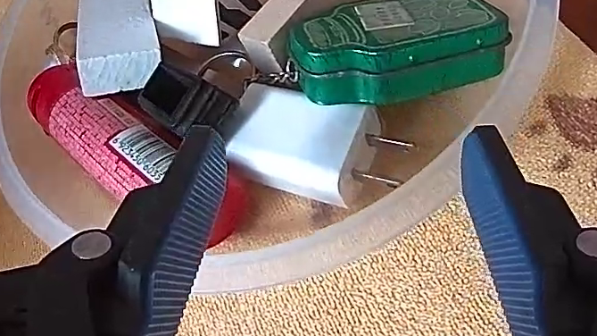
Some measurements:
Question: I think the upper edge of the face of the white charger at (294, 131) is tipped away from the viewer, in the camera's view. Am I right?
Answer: yes

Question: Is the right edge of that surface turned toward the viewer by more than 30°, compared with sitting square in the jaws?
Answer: no

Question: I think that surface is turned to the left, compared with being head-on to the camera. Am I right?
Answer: yes

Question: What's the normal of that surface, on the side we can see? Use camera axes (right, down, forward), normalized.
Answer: (-0.29, -0.43, -0.85)

